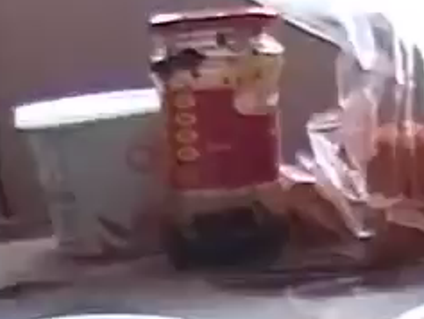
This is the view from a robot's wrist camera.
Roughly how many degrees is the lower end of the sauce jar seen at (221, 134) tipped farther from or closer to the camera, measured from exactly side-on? Farther by 7 degrees.
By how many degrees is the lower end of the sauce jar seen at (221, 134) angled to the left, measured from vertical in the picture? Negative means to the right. -2
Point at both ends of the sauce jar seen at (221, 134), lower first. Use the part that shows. (226, 262) and (218, 8)
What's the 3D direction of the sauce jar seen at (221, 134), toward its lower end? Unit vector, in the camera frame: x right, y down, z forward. [0.05, 0.99, 0.14]
